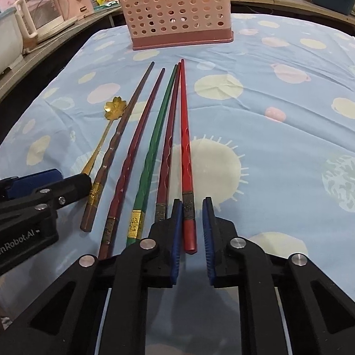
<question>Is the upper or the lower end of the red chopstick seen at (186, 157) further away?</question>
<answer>The upper end.</answer>
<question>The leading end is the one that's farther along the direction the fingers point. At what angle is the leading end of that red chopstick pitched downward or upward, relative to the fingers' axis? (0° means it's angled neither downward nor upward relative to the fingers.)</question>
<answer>37° upward.</answer>
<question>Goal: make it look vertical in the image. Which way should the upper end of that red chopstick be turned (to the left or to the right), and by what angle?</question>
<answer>Turn it 3° to the right.</answer>
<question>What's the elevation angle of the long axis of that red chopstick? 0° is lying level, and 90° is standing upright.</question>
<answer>0°.</answer>
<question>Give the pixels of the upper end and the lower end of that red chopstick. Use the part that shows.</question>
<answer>(182, 59) and (191, 254)</answer>
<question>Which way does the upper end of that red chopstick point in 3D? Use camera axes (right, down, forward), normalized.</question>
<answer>[-0.01, -0.85, 0.53]</answer>
